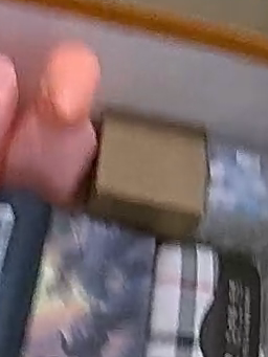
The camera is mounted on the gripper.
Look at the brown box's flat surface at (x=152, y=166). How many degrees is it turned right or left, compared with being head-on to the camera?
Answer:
Right by 17 degrees.
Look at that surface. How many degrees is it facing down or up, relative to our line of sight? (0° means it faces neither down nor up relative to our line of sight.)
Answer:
Up by 34 degrees.
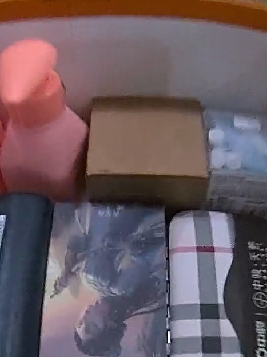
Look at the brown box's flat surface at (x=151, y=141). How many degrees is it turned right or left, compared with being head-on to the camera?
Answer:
Right by 4 degrees.
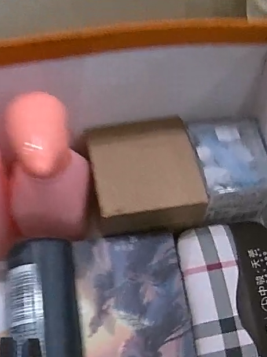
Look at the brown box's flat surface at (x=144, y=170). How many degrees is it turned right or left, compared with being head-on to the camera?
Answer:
Right by 6 degrees.
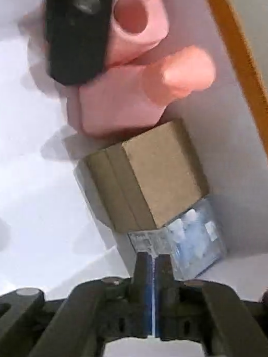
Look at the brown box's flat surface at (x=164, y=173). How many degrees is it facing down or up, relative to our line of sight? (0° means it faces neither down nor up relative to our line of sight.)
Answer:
Up by 9 degrees.
